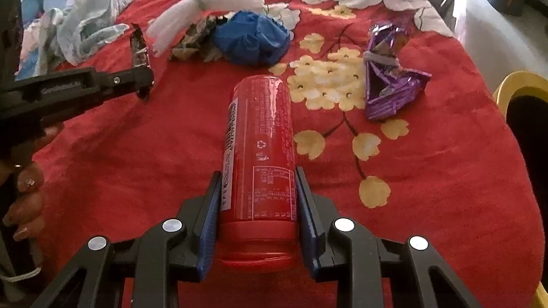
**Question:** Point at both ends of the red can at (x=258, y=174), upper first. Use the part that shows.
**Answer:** (x=259, y=75) and (x=257, y=272)

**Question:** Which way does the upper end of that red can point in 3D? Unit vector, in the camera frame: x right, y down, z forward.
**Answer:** (-0.02, -0.90, 0.44)

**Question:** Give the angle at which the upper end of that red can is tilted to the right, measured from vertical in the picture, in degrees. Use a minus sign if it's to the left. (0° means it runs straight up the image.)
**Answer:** 1

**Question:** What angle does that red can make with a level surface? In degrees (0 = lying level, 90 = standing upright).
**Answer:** 4°

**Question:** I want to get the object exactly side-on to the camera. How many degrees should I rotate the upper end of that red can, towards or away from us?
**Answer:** Turn it 26° towards us

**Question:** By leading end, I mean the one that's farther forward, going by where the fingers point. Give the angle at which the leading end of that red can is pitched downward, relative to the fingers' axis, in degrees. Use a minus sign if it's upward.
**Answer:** -41

